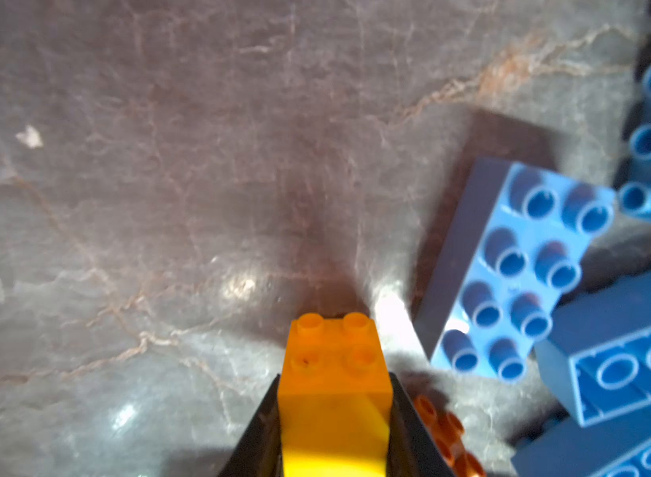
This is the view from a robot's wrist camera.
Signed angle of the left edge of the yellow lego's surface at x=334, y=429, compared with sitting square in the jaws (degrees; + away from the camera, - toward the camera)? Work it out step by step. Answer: Normal (right, down, forward): x=-0.02, y=0.22, z=-0.98
Line between the fingertips: x=1.00, y=0.00, z=-0.02
Result: 0
